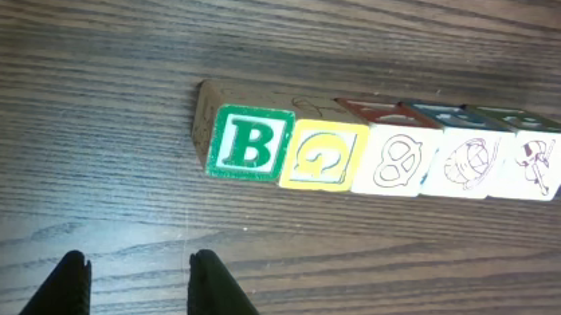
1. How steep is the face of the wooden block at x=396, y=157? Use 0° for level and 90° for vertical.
1 degree.
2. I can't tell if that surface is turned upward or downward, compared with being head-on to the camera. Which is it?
Down.
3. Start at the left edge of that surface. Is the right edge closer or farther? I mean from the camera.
Farther.
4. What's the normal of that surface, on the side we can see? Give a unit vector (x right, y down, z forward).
x=0.33, y=0.43, z=-0.84
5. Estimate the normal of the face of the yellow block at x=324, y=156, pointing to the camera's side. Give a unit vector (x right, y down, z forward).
x=0.33, y=0.44, z=-0.83
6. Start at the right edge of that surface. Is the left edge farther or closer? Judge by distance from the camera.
Closer.
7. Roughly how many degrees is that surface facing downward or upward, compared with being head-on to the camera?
29 degrees down.
